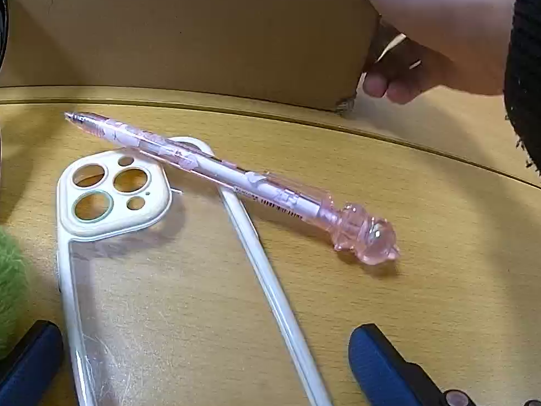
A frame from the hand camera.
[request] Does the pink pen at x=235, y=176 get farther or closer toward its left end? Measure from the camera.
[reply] Farther.
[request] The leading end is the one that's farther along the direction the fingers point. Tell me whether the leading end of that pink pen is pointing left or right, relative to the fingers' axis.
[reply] Left.
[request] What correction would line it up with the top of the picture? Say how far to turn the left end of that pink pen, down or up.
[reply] Turn it down by 22°.
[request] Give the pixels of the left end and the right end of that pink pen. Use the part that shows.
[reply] x=64, y=113 and x=401, y=249
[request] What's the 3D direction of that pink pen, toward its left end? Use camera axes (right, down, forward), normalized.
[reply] x=-0.92, y=-0.39, z=0.11
